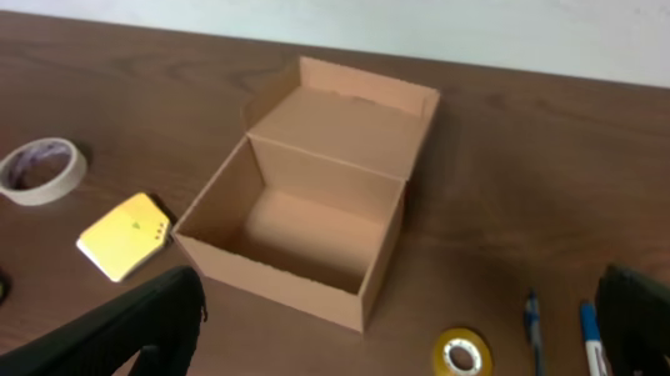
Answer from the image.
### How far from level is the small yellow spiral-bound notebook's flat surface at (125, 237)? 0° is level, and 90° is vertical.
3 degrees

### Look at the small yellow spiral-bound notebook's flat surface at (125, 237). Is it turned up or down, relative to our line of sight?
up

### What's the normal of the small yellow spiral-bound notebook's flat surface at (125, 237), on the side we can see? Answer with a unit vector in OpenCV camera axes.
x=-0.09, y=-0.51, z=-0.86

